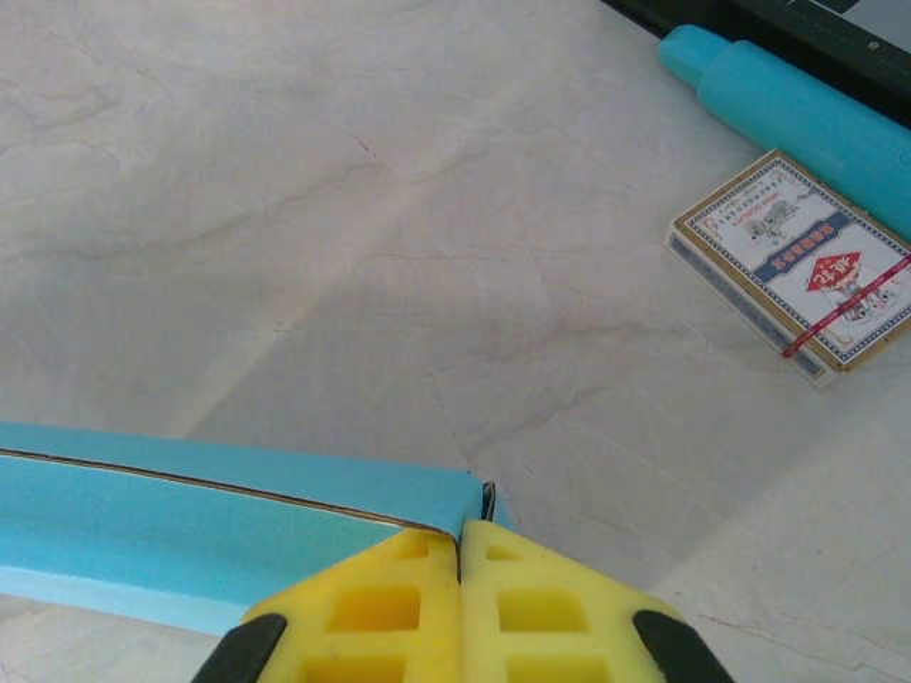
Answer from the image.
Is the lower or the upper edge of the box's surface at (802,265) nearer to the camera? The lower edge
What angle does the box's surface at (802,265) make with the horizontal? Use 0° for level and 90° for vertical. 1 deg
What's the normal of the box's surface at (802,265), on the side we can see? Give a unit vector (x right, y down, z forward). x=-0.19, y=-0.39, z=-0.90
